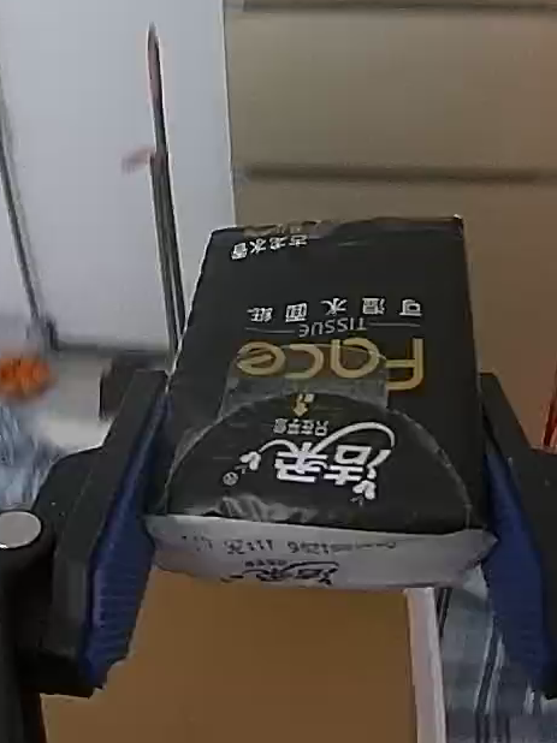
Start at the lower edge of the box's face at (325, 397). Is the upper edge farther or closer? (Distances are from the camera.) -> farther
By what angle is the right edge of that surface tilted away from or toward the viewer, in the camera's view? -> toward by 7°
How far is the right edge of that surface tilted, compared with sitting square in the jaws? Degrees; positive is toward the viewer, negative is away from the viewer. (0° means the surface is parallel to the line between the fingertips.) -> 7
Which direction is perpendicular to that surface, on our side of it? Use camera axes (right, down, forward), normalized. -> x=-0.14, y=-0.61, z=-0.78
